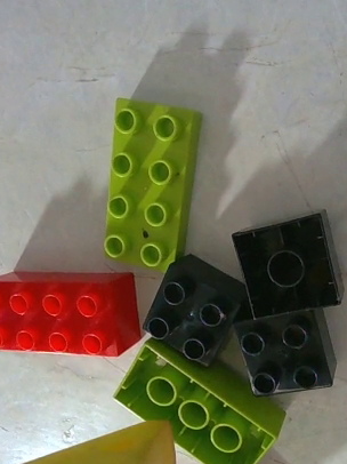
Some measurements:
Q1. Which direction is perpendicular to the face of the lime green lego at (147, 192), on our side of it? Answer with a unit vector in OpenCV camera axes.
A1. (-0.40, 0.15, -0.90)

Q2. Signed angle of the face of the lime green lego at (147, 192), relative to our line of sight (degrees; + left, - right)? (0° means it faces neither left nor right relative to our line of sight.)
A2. 27

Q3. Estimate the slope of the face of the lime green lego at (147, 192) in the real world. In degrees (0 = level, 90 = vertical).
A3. 1°

